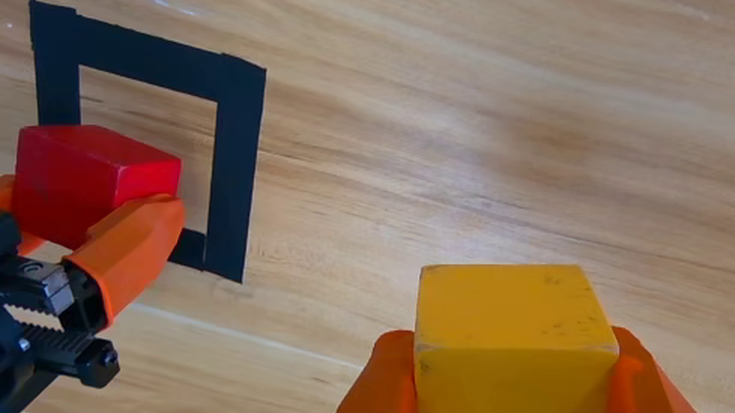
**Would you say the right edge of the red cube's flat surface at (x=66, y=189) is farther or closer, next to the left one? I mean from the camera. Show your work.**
Normal (right, down, forward): x=-0.28, y=0.20, z=-0.94
Result: Closer.

